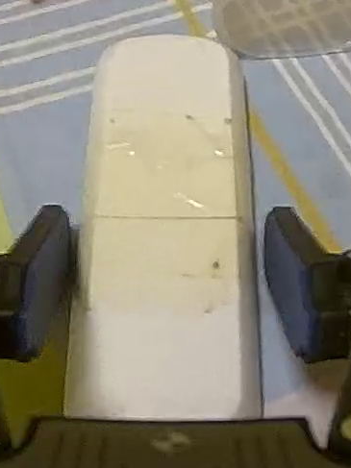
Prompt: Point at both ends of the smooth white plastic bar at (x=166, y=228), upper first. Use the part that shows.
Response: (x=160, y=35) and (x=173, y=420)

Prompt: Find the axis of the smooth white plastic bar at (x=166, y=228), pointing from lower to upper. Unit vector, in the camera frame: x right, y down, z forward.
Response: [-0.04, -0.87, 0.50]

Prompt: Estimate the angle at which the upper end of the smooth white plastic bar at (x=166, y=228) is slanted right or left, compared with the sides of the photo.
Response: 2° left

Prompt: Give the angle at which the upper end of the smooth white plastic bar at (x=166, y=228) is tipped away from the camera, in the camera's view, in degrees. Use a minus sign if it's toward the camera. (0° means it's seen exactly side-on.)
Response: 33

